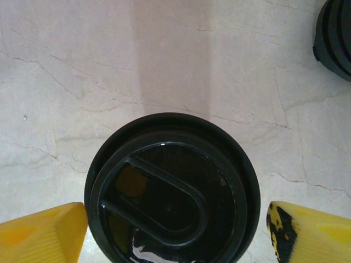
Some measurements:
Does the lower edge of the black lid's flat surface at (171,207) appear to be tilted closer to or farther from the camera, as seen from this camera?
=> Farther.
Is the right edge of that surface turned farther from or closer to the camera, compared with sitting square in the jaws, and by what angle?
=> Closer by 5°.
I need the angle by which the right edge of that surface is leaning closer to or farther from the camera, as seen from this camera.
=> Closer by 7°.
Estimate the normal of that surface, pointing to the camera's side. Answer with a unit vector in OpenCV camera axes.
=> (-0.09, 0.15, -0.99)
